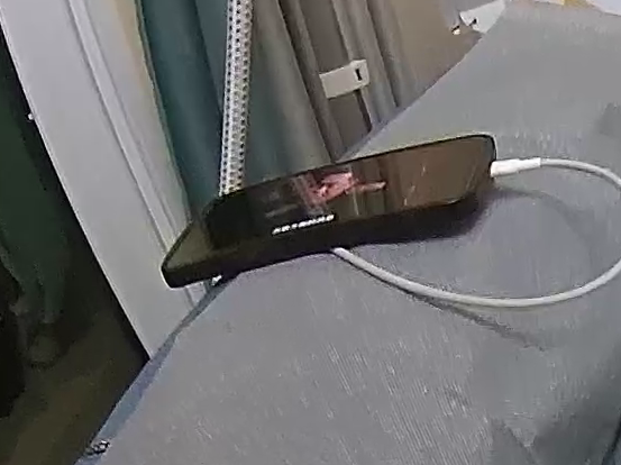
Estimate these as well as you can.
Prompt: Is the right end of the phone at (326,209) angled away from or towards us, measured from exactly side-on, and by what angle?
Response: 20° towards

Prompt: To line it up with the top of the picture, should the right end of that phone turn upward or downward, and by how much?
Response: turn it 14° down

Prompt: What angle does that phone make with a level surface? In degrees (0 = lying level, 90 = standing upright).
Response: 5°

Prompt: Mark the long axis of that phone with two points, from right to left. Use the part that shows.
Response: (498,173) and (159,257)

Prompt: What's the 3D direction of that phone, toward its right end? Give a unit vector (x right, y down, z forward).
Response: x=0.92, y=-0.18, z=-0.35

